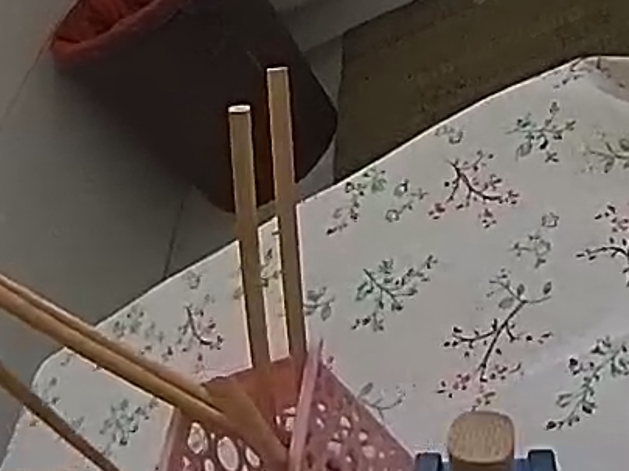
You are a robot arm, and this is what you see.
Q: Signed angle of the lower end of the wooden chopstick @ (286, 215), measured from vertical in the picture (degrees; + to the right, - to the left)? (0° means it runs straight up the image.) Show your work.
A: Ends: lower (298, 363); upper (277, 67)
Result: 4
